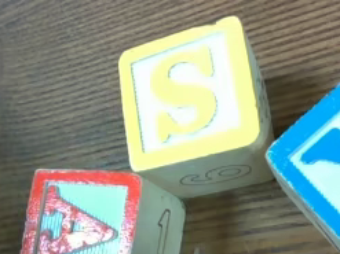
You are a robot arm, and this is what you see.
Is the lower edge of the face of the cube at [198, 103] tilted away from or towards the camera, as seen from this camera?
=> Towards the camera.
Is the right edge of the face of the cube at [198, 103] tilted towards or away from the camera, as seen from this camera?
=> Towards the camera.
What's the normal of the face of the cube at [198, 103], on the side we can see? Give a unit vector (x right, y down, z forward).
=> [-0.37, -0.34, -0.87]
